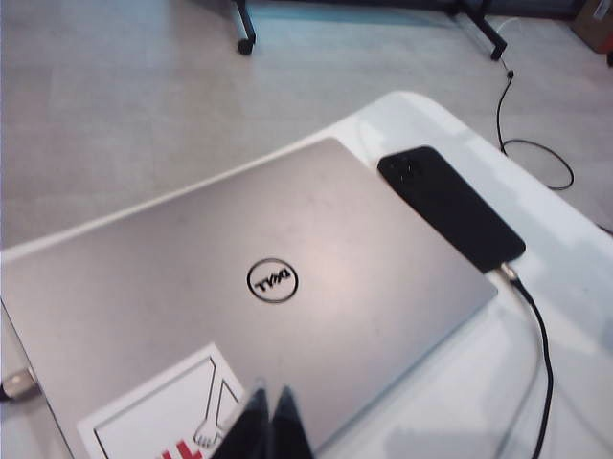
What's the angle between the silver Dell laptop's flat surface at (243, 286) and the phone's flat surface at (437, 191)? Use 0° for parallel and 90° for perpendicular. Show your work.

Normal (right, down, forward): x=0.18, y=-0.62, z=-0.77
Other normal: x=0.13, y=-0.68, z=-0.72
Result: 5°.

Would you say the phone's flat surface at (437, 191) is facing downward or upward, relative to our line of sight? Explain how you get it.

Normal (right, down, forward): x=0.13, y=-0.68, z=-0.72
Result: Up.

